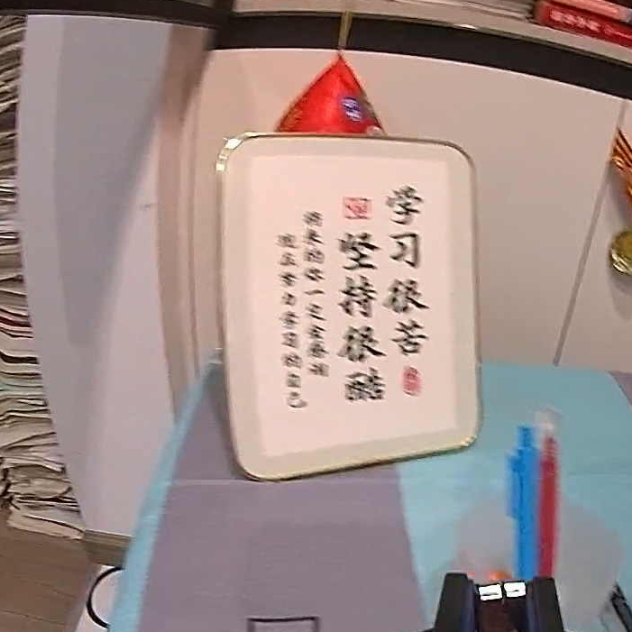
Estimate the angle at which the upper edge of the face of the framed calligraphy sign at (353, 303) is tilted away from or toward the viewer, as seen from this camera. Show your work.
Normal (right, down, forward): [0.21, -0.04, -0.98]
Result: Away by 3°.

